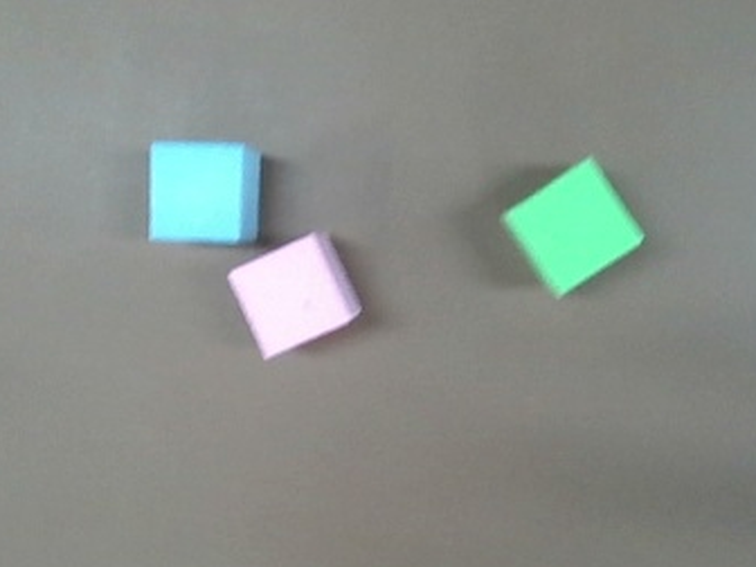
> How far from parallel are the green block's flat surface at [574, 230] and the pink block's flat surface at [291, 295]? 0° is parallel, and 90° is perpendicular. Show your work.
Normal (right, down, forward): (-0.07, 0.07, -0.99)
Other normal: (-0.06, 0.06, -1.00)
Result: 1°
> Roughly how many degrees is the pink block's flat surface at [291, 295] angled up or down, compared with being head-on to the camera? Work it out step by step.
Normal (right, down, forward): (-0.06, 0.06, -1.00)
Result: down by 4°
